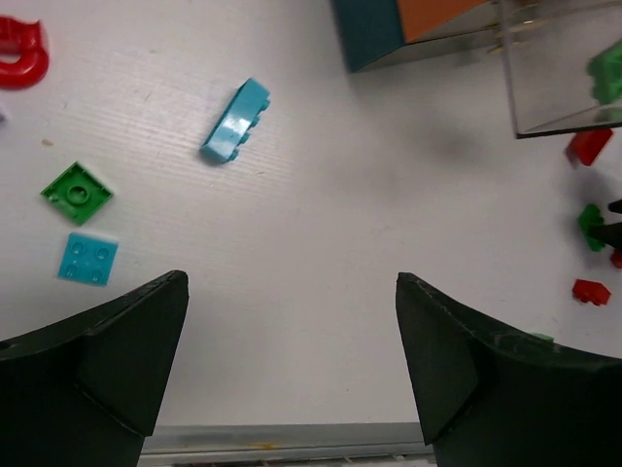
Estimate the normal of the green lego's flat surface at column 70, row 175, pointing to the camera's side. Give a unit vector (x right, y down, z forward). [0.47, 0.14, -0.87]
